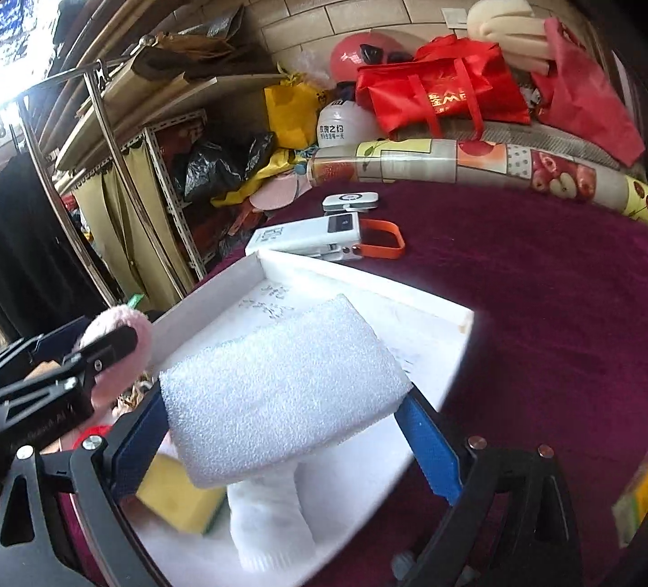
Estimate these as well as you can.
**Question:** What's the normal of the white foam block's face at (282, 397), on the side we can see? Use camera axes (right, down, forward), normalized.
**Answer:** x=0.04, y=-0.60, z=-0.80

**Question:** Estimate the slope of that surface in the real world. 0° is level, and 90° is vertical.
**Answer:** 18°

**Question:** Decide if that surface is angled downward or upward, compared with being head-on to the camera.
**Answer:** up

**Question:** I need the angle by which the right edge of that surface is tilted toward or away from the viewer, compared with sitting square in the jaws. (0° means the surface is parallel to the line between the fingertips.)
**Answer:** 5° toward

